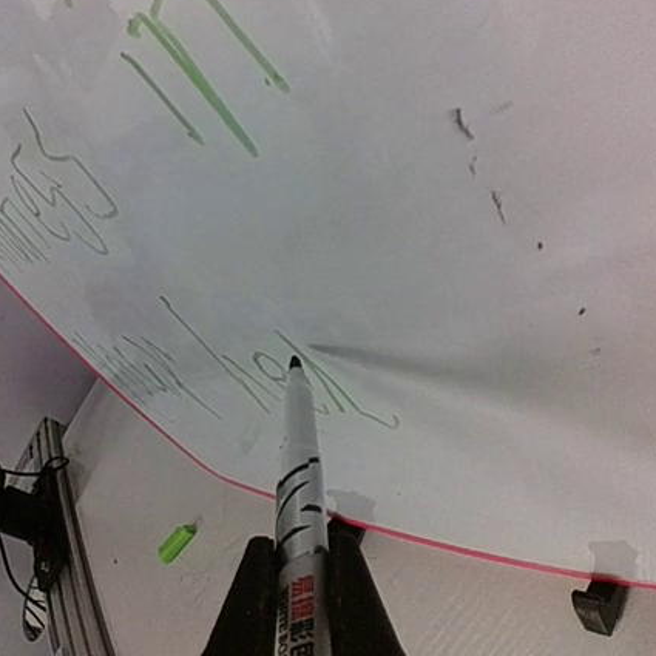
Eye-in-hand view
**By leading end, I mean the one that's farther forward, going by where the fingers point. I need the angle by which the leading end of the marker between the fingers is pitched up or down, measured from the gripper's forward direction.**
4 deg down.

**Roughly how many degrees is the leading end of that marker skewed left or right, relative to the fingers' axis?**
1 deg left.

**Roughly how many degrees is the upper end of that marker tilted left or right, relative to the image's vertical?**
1 deg left.

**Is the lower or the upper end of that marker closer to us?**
The lower end.

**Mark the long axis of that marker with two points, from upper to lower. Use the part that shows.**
(300, 357) and (304, 655)

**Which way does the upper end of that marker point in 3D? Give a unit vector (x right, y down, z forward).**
(-0.05, -0.45, 0.89)

